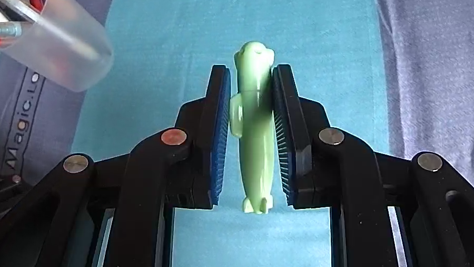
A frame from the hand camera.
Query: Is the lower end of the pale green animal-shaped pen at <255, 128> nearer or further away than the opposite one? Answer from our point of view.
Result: Further away.
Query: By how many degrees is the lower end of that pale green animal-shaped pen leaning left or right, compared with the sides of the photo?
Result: 2 deg right.
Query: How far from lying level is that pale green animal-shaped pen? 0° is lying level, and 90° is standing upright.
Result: 22 deg.
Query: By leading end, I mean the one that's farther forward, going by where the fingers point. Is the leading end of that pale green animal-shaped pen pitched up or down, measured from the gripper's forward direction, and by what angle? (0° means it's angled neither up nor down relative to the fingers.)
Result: 62 deg up.
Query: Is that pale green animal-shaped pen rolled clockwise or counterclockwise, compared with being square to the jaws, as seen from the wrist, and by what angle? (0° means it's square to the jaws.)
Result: 2 deg counterclockwise.
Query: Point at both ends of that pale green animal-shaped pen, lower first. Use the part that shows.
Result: <258, 214> and <252, 41>
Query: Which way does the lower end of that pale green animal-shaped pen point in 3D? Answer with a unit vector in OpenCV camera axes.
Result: [0.03, 0.98, 0.20]
